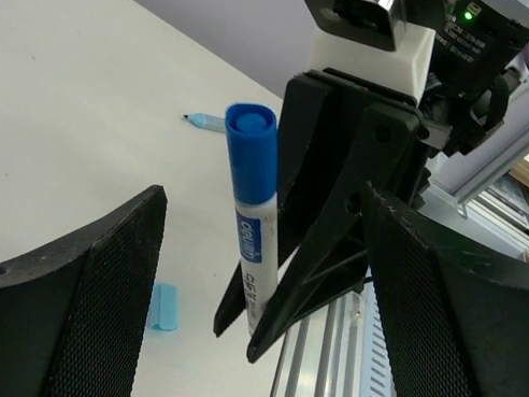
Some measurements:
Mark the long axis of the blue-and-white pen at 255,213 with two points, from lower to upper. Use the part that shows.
263,333 and 248,103
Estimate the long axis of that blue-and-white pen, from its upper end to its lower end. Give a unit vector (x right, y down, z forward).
(0.03, 0.64, 0.77)
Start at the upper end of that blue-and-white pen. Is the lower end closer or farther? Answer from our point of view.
Farther.
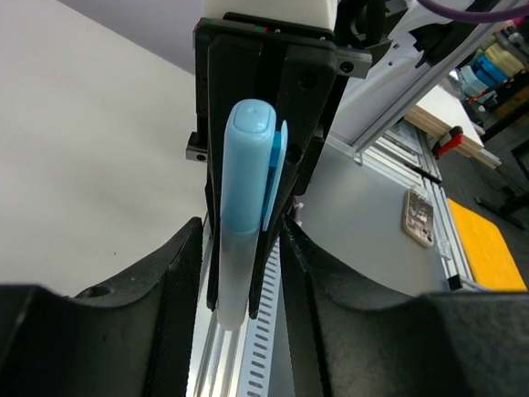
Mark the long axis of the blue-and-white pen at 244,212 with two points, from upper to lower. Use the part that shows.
260,100 and 227,330
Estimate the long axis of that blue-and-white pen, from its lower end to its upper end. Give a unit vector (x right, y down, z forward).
(0.13, -0.70, -0.70)
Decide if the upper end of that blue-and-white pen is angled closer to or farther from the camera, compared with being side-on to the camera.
Closer.
